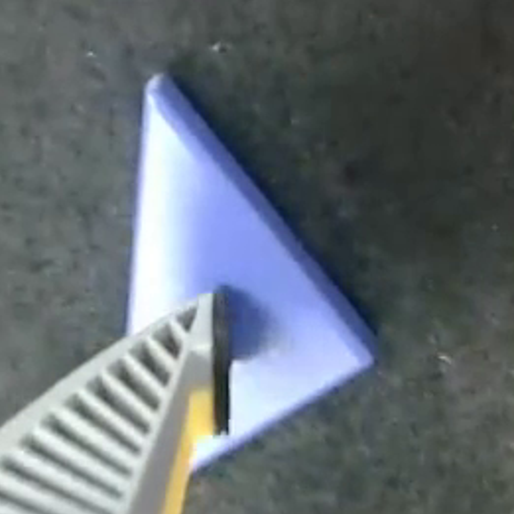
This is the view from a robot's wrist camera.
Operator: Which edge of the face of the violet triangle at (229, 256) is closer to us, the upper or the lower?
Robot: upper
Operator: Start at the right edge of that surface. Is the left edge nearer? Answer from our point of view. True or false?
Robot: false
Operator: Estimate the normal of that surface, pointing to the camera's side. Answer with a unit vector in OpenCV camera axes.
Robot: [-0.25, 0.37, -0.90]
